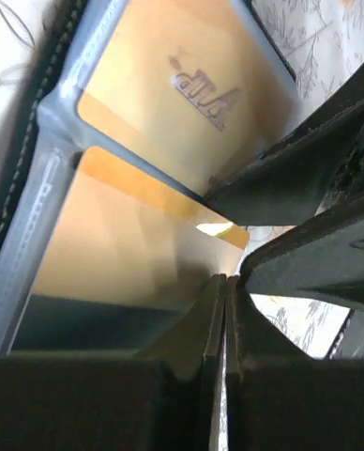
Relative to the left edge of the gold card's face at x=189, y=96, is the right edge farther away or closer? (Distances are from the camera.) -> Farther away
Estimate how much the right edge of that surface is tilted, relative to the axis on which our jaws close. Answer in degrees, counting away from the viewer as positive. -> 54
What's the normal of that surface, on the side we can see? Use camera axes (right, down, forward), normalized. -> x=0.73, y=0.09, z=-0.68
